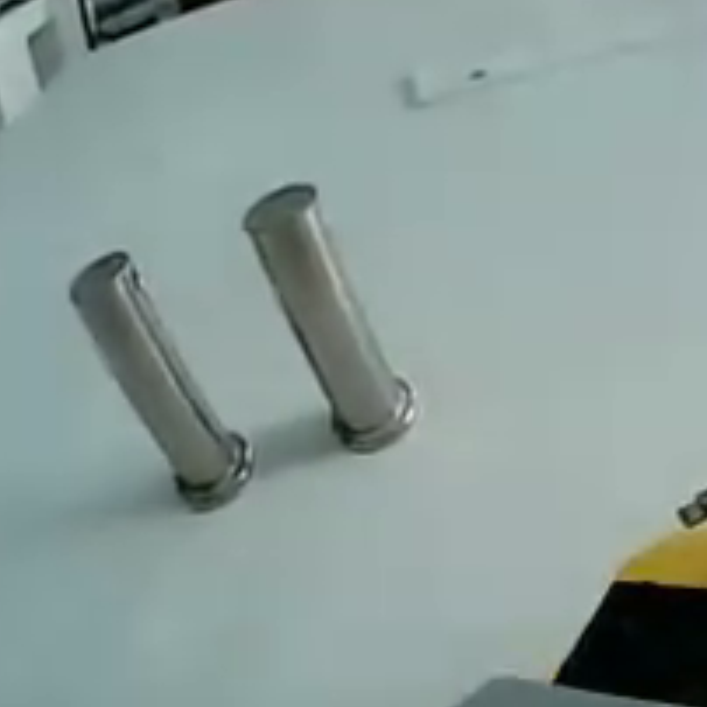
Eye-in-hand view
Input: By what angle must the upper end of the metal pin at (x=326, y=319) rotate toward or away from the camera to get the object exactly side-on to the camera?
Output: turn it away from the camera by 32°
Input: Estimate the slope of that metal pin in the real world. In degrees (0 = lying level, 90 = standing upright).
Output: 89°
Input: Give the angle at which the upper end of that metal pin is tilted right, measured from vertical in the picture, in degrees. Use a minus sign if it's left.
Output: -25
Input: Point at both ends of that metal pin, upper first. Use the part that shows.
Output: (x=272, y=193) and (x=389, y=441)
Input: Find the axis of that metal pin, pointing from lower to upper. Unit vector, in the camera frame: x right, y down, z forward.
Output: (-0.37, -0.74, -0.56)
